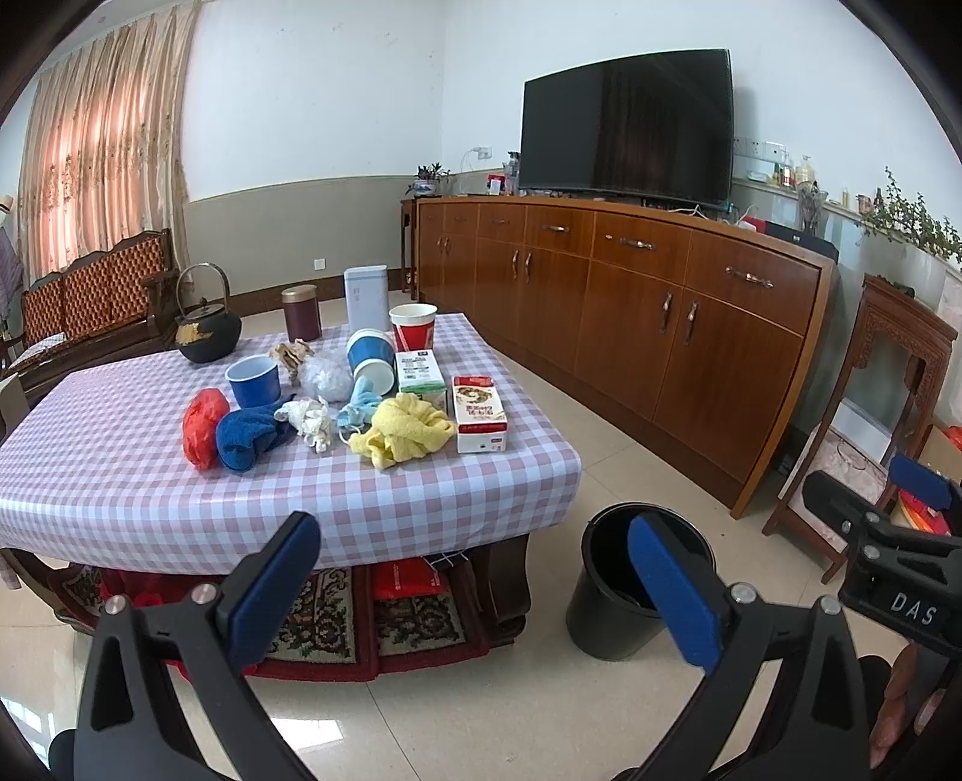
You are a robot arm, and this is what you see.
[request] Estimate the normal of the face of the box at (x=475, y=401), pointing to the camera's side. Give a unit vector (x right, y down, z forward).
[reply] [0.10, -0.89, -0.45]
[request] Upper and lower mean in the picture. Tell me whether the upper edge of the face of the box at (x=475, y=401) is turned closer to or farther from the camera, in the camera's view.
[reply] farther
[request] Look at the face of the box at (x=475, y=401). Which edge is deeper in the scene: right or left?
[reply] right
